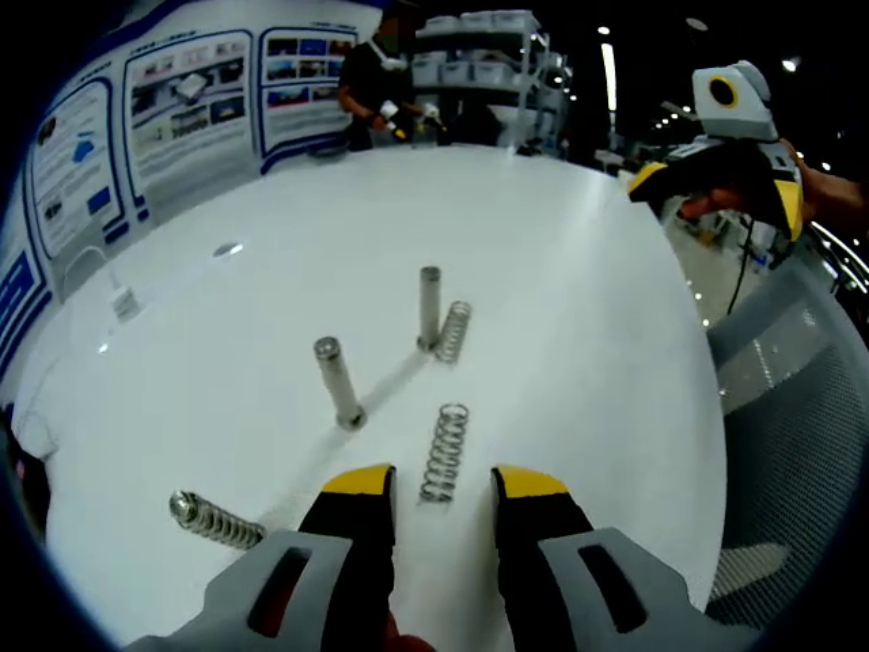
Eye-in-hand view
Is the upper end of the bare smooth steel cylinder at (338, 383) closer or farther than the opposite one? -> closer
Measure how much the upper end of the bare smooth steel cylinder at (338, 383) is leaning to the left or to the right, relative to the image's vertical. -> left by 19°
